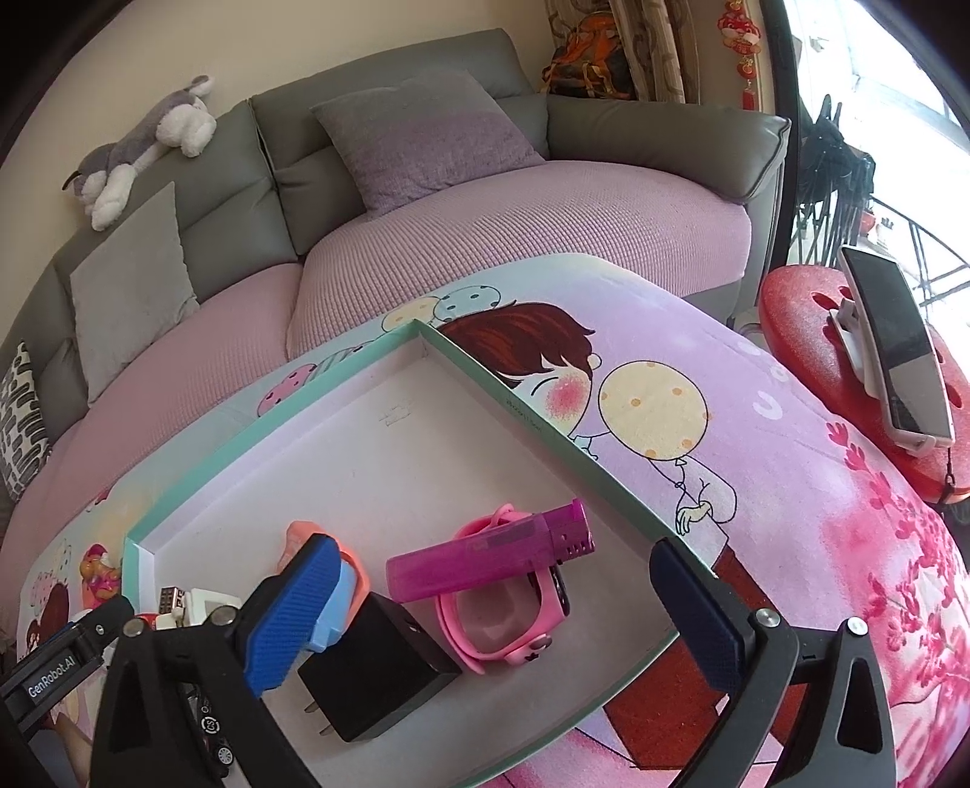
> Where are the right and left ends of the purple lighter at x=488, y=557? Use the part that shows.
x=590, y=526 and x=385, y=581
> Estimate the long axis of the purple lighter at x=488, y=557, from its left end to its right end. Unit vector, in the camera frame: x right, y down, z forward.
(0.93, -0.35, -0.15)
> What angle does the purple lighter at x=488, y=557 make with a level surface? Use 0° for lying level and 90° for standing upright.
8°
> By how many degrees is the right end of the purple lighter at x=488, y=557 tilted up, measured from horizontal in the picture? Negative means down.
15
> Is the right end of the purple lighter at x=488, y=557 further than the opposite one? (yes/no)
no
